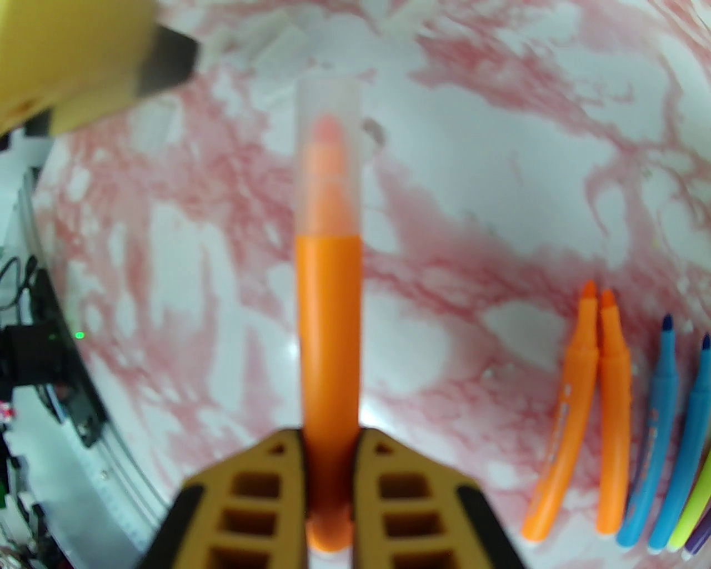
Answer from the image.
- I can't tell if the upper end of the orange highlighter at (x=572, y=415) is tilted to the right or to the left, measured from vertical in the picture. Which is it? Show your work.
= Ends: upper (x=589, y=281); lower (x=531, y=542)
Result: Right
